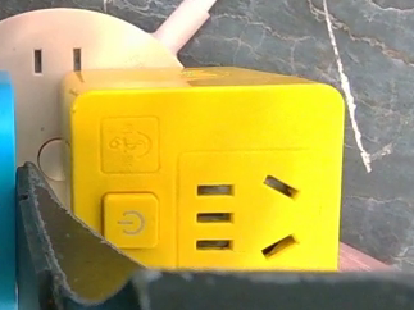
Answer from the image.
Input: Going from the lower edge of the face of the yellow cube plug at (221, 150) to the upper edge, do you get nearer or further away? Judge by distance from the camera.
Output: nearer
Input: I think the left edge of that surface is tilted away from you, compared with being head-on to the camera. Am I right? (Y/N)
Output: N
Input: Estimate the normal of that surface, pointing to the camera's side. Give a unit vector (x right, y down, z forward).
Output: [0.33, 0.18, -0.93]
